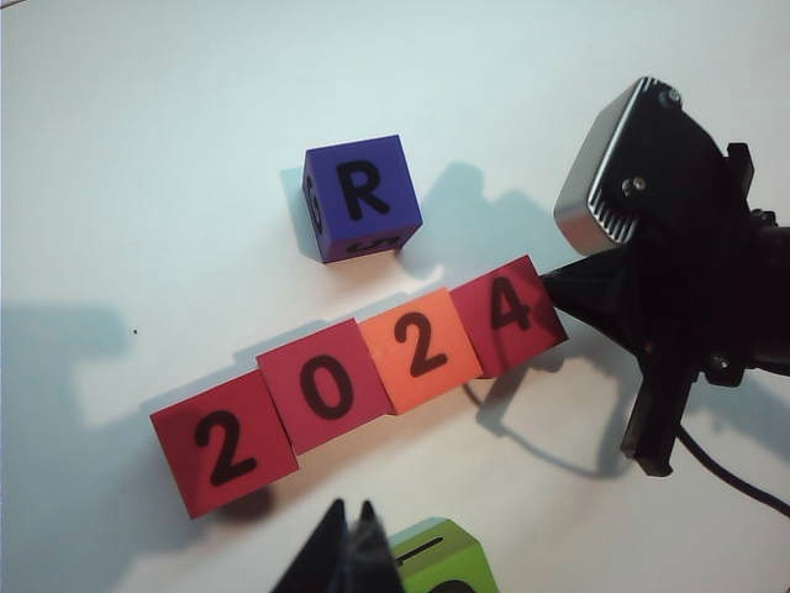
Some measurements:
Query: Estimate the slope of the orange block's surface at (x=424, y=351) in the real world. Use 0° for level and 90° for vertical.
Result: 0 degrees.
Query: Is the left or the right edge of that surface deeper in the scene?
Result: Right.
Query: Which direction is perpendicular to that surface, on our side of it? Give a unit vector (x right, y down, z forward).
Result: [0.21, -0.16, -0.96]
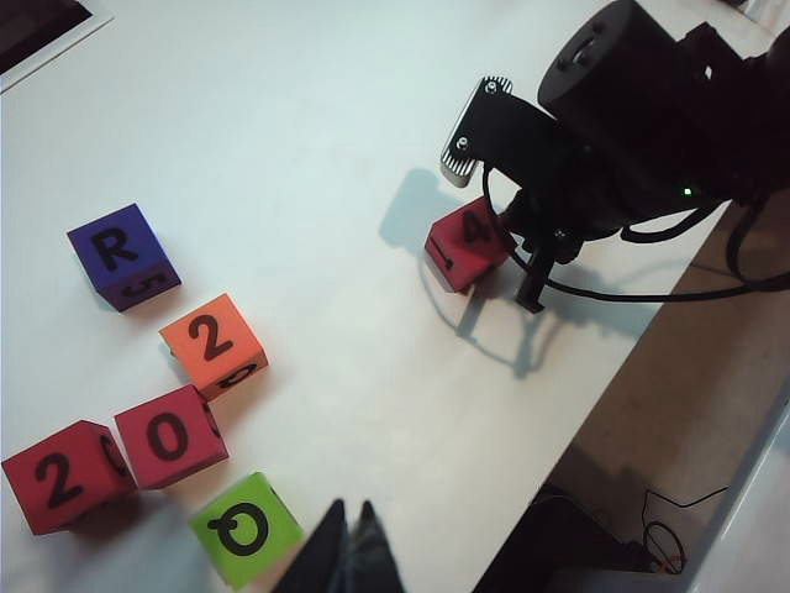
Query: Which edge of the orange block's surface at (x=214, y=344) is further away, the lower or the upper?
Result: Upper.
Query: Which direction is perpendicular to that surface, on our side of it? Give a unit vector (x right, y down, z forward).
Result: [0.15, -0.30, -0.94]
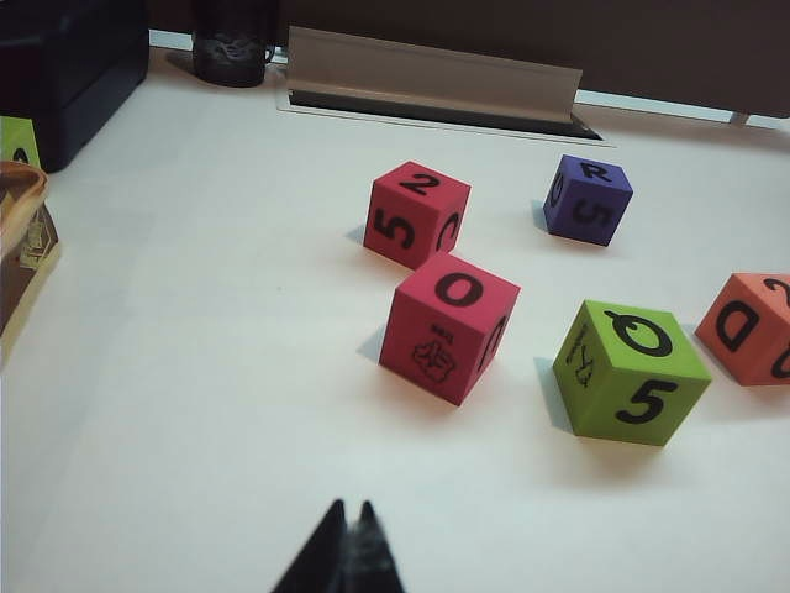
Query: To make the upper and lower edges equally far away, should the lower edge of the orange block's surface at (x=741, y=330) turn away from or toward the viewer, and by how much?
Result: 0 degrees.
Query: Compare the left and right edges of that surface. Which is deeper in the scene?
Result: Left.
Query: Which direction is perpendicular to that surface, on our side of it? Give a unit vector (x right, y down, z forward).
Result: [-0.96, -0.02, -0.26]
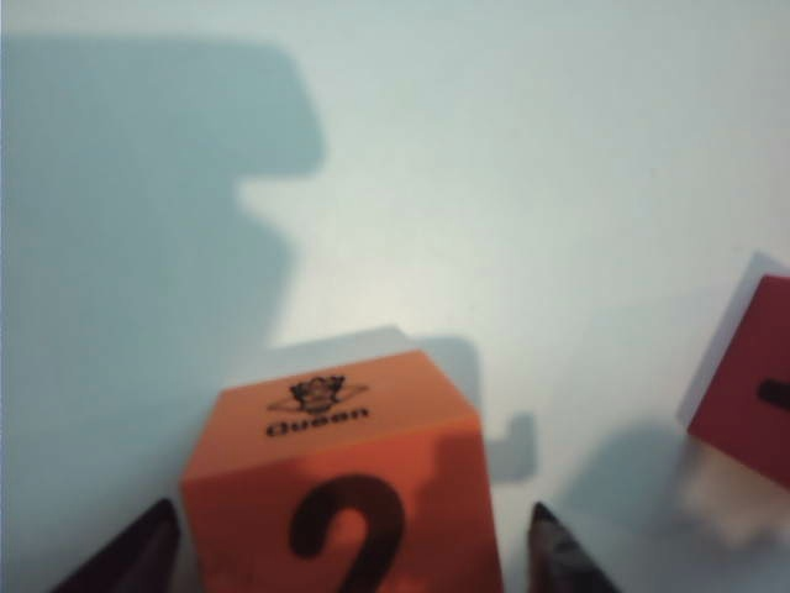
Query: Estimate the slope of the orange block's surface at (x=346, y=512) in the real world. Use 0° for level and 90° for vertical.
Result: 1 degree.
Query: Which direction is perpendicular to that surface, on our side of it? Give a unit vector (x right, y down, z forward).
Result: [0.14, 0.13, -0.98]
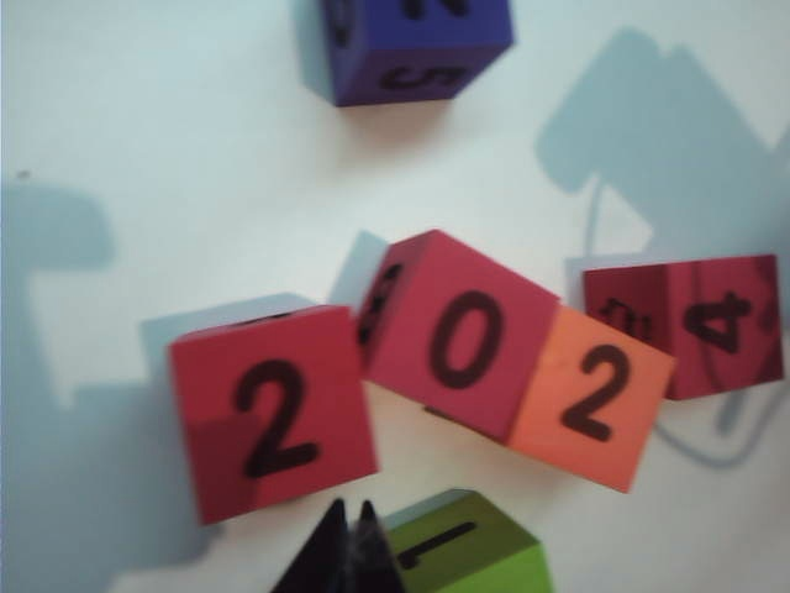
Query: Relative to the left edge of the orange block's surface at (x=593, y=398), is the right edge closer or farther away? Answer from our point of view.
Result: Farther away.
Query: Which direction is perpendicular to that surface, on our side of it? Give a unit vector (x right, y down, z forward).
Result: [0.32, -0.01, -0.95]
